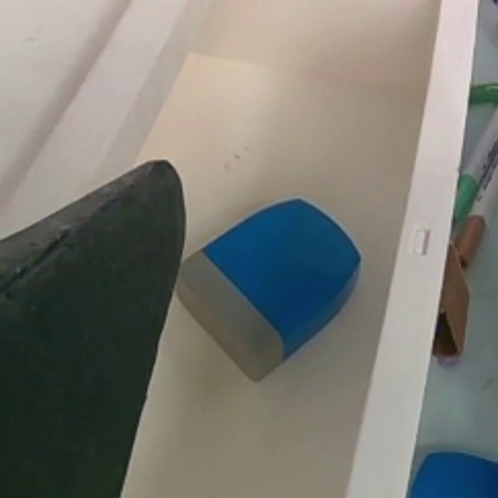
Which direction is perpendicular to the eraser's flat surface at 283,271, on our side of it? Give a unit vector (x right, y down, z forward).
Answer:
(0.13, -0.55, -0.82)
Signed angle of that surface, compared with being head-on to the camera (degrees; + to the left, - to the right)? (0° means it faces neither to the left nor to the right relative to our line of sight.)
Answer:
-11
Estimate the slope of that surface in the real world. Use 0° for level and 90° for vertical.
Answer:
11 degrees
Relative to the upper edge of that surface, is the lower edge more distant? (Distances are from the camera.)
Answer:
no
